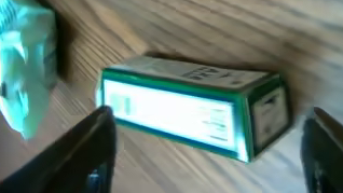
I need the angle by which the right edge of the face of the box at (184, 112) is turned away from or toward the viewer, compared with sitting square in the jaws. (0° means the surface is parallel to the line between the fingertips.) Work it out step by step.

Normal (right, down, forward): (-0.70, 0.27, -0.66)
Line between the fingertips: (0.99, 0.02, -0.10)
Result: toward the viewer by 39 degrees

